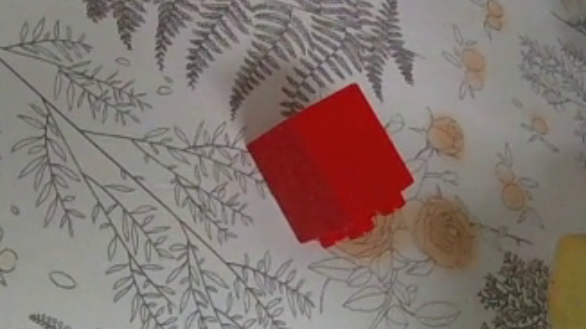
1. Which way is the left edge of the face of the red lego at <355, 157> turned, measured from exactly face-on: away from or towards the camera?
towards
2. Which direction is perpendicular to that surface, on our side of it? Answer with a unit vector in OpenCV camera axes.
(0.48, -0.26, -0.84)
